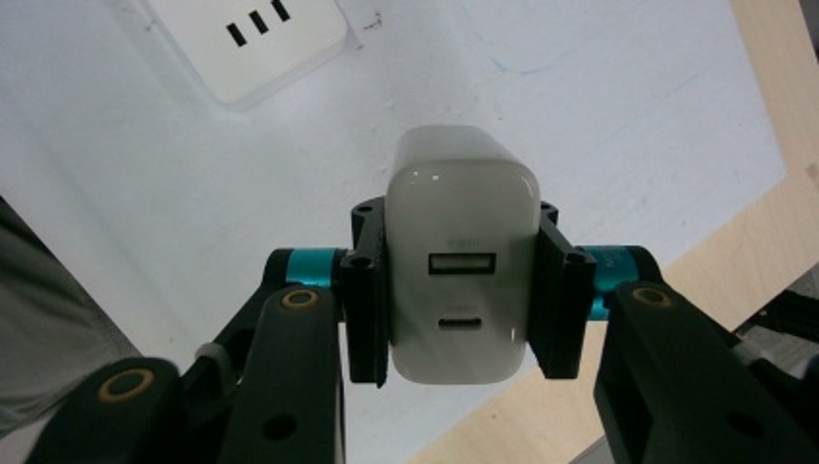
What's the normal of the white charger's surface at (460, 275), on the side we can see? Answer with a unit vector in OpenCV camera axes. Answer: (0.01, 0.29, -0.96)
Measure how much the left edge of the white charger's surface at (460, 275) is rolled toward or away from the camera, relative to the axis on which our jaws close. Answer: 0°
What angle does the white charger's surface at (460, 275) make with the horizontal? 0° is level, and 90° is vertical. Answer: 15°
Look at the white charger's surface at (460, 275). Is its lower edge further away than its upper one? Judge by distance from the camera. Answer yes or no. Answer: yes
